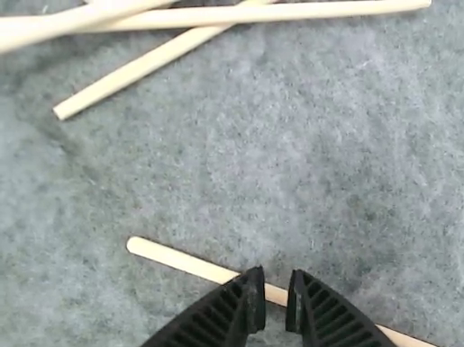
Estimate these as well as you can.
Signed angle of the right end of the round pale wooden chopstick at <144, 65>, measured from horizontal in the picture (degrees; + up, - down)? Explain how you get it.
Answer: Ends: right <227, 19>; left <56, 114>
Result: 29
